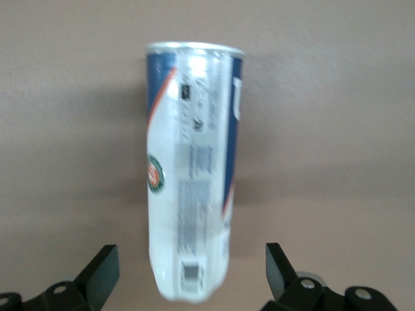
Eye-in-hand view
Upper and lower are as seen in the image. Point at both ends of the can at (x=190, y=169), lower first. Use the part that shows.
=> (x=188, y=303) and (x=193, y=42)
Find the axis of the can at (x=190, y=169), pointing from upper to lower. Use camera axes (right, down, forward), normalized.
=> x=-0.03, y=0.97, z=0.25
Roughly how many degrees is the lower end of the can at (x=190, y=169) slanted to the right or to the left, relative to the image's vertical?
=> Left by 1°
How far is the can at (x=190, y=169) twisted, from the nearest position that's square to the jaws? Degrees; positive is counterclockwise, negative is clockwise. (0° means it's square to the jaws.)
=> -3
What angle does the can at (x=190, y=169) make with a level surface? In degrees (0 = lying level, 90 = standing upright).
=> 1°
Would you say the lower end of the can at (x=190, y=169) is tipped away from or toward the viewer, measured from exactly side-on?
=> Away
